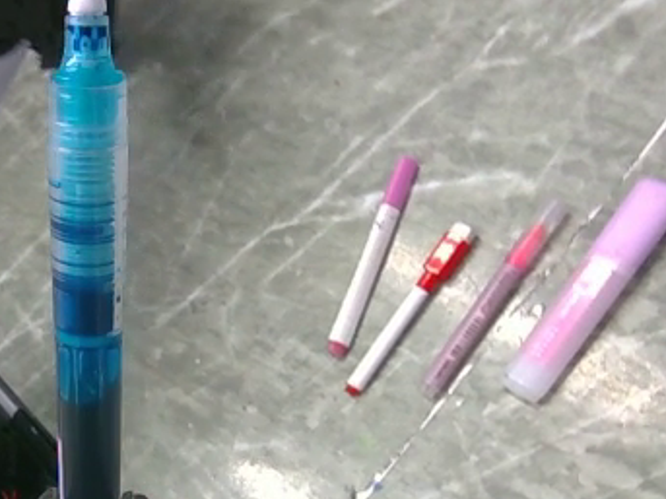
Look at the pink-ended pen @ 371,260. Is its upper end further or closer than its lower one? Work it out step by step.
Ends: upper 411,157; lower 334,356
Axis, lower to upper (right, down, forward): x=0.33, y=-0.91, z=0.25
Result: further

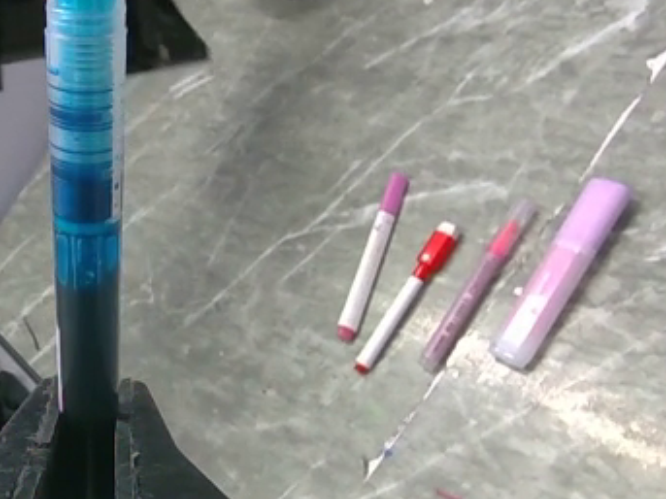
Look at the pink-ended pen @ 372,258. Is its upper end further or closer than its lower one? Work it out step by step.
Ends: upper 401,173; lower 343,340
Axis, lower to upper (right, down, forward): x=0.30, y=-0.90, z=0.32
Result: further

